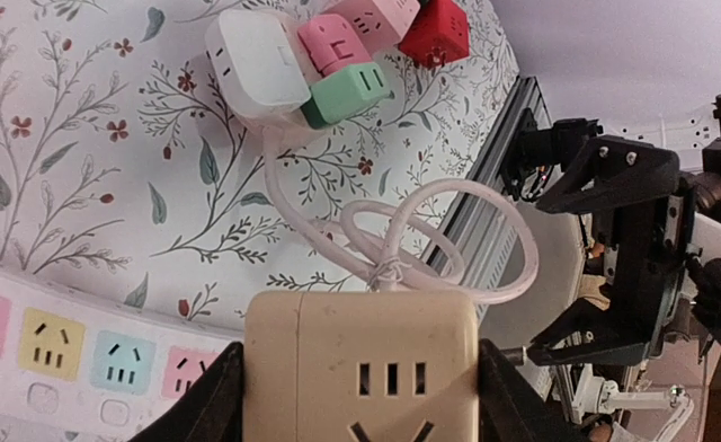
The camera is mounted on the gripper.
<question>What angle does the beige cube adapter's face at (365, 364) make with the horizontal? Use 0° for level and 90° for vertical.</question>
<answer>49 degrees</answer>
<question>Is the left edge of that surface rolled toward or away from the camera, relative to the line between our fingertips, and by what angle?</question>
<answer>2 degrees away</answer>
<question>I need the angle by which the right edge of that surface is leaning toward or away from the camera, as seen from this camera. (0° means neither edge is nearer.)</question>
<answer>1 degree toward</answer>
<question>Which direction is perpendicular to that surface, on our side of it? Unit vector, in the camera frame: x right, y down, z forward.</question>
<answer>(-0.03, -0.30, -0.95)</answer>
